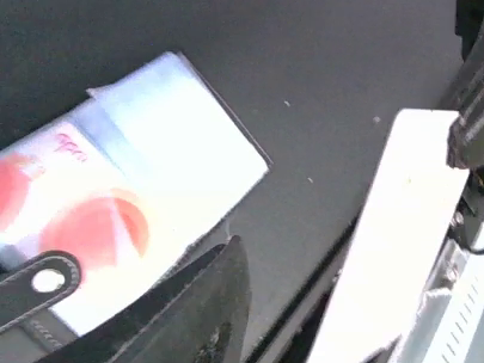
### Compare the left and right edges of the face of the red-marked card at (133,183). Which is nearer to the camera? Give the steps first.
Normal (right, down, forward): (0.50, -0.21, -0.84)
Result: the left edge

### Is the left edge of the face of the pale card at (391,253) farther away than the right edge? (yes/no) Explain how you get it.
Normal (right, down, forward): (0.58, 0.46, -0.67)
Result: no

